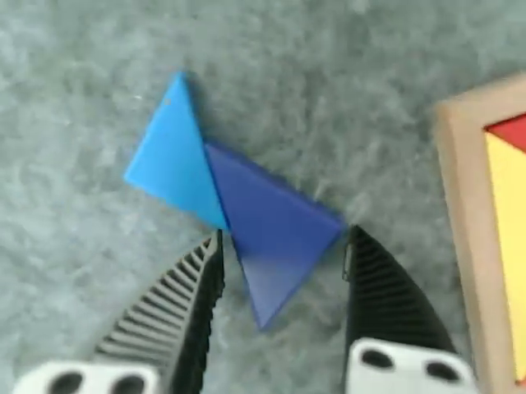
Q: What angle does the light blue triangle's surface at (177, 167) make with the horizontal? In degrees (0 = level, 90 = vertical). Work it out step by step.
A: Normal (right, down, forward): [0.06, 0.32, -0.94]
Up: [0.06, 0.28, -0.96]
Result: 3 deg
